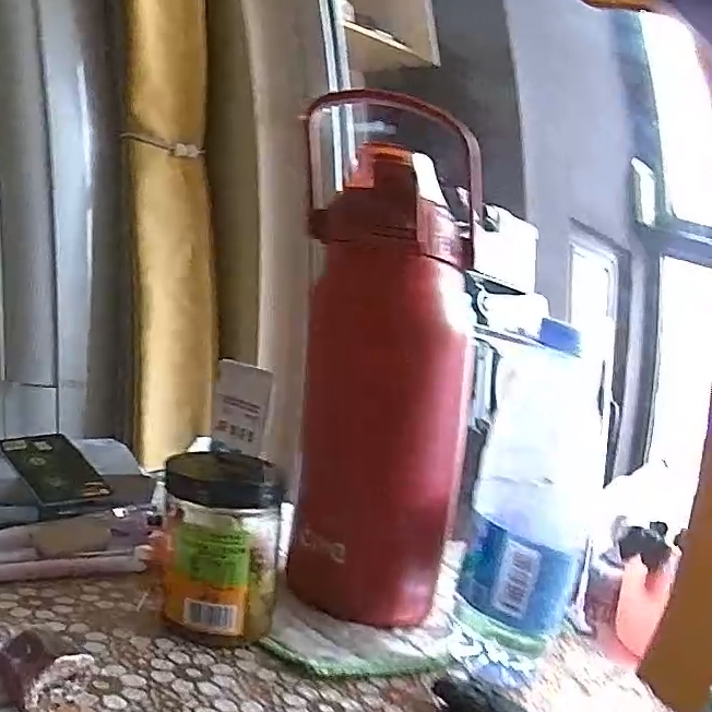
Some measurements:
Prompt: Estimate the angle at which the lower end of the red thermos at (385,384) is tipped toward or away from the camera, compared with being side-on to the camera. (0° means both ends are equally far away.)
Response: 0°

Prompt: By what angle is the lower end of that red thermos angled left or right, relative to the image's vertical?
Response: left by 3°

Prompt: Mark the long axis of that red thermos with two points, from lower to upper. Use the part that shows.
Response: (356,625) and (382,142)

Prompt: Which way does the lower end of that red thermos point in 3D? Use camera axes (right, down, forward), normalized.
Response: (-0.10, 0.99, -0.02)

